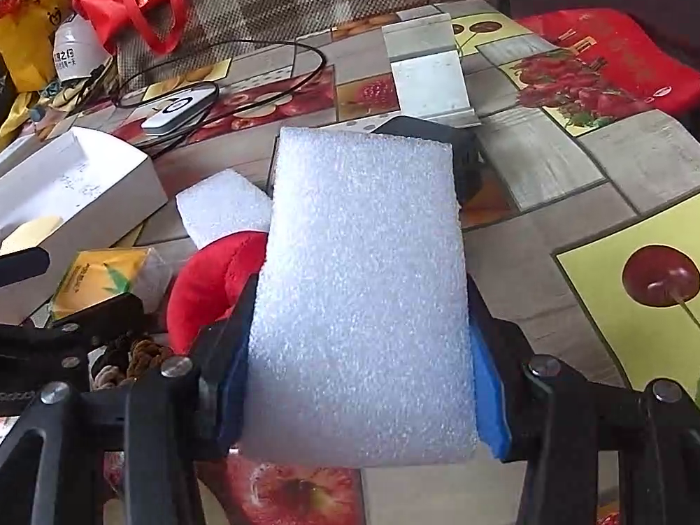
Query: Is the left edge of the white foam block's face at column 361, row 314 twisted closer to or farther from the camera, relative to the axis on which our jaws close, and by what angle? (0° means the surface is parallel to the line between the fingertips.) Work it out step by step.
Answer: Normal (right, down, forward): x=0.03, y=-0.41, z=-0.91
Line between the fingertips: x=1.00, y=0.00, z=-0.02
Result: 3 degrees closer to the camera
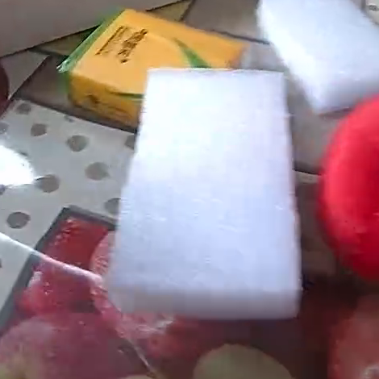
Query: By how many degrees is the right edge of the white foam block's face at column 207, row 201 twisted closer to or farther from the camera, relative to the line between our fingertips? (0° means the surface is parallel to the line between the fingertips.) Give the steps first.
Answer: Normal (right, down, forward): x=-0.07, y=-0.58, z=-0.81
Line between the fingertips: x=1.00, y=0.00, z=0.00
Result: 4 degrees closer to the camera
